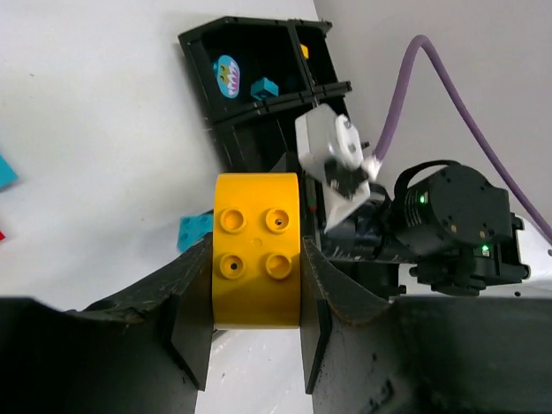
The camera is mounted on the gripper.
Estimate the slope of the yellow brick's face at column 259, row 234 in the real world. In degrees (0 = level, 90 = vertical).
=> 46°
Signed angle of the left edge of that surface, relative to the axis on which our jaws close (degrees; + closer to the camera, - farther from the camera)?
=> 0
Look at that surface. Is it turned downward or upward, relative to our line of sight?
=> up
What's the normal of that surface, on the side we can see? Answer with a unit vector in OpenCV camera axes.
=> [0.02, -0.24, -0.97]
